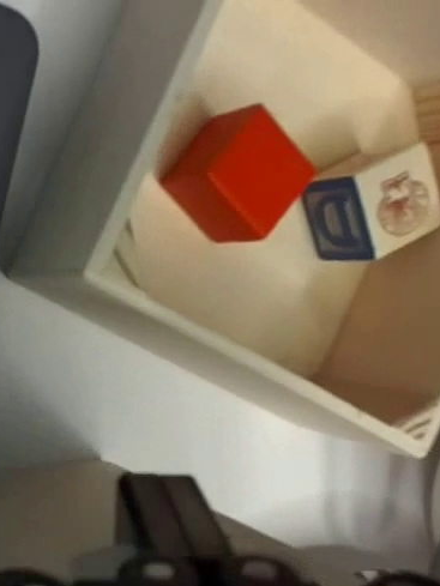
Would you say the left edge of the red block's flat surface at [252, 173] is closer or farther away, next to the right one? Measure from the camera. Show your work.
Normal (right, down, forward): (0.50, 0.05, -0.86)
Result: closer
